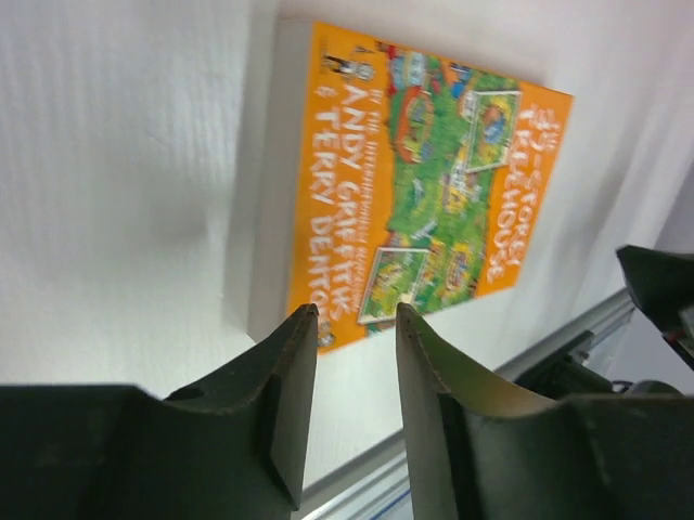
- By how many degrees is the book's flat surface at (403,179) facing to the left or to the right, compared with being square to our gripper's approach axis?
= 43 degrees to the right.
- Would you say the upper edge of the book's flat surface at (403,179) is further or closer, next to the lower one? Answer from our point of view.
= Closer.
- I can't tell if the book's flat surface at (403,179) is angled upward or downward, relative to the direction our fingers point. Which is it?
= Upward.
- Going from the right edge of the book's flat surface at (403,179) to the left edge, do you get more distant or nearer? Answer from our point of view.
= Nearer.
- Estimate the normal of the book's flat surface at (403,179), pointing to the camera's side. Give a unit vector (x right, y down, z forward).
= x=0.63, y=0.37, z=-0.68
